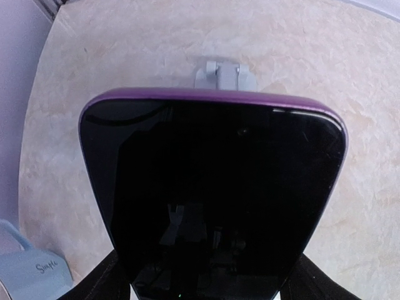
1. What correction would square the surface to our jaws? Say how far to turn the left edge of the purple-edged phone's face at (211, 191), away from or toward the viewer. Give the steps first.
Normal (right, down, forward): x=-0.09, y=0.41, z=-0.91
Line between the fingertips: x=1.00, y=-0.02, z=-0.01
Result: Turn it toward the viewer by 5 degrees
